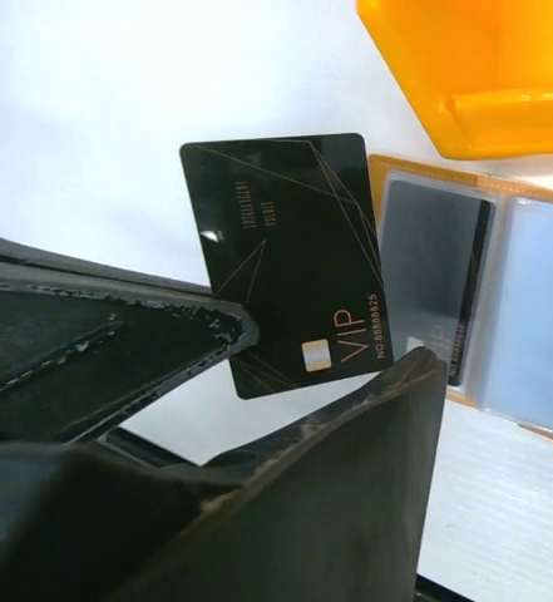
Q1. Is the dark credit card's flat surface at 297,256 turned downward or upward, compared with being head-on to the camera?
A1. Down.

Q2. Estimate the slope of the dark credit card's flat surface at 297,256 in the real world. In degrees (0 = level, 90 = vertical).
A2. 46 degrees.

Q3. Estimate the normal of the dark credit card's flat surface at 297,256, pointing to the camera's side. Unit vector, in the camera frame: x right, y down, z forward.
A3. [-0.02, 0.24, -0.97]

